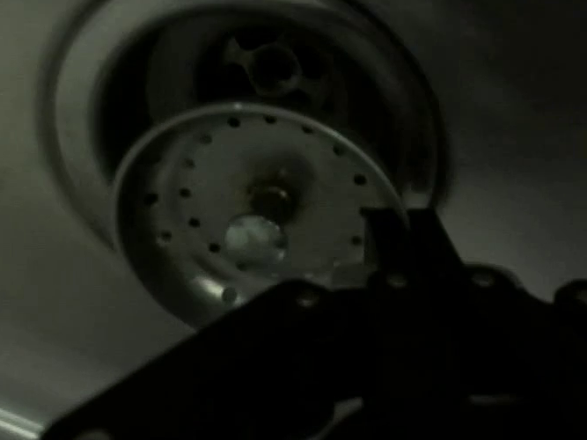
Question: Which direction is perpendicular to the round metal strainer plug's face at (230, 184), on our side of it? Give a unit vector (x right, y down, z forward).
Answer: x=-0.15, y=0.53, z=-0.83

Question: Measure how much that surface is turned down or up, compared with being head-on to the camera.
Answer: down by 30 degrees

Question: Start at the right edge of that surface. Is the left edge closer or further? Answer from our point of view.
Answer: further

